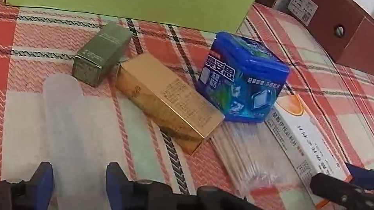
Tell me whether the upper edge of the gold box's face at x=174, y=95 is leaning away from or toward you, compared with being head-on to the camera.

Away

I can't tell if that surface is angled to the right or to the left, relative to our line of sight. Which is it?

Right

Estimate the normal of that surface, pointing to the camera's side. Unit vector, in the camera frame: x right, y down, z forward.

(0.35, -0.60, -0.72)

